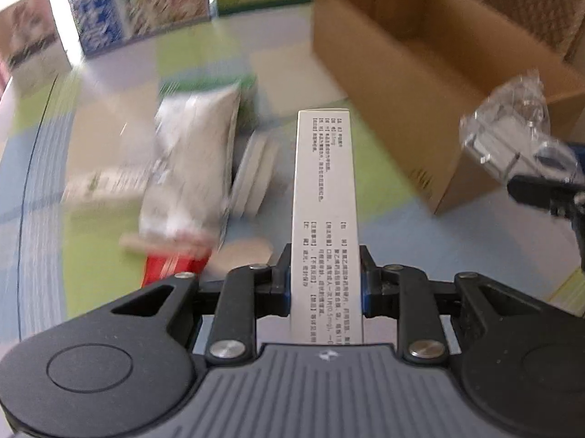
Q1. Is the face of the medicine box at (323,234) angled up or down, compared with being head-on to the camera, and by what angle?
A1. 23° up.

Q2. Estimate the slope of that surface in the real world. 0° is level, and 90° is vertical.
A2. 7°.

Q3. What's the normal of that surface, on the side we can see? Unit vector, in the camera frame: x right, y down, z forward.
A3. (-0.09, -0.43, -0.90)

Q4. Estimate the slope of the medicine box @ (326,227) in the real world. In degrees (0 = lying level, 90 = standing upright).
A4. 7°.

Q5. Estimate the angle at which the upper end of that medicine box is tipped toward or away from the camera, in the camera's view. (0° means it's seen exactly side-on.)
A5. 27° away.

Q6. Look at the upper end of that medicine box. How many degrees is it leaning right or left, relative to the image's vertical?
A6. 0°.

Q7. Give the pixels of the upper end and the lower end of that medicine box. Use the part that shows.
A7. (326,108) and (325,344)

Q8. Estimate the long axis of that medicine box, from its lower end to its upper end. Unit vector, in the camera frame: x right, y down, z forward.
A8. (0.05, -0.90, 0.43)

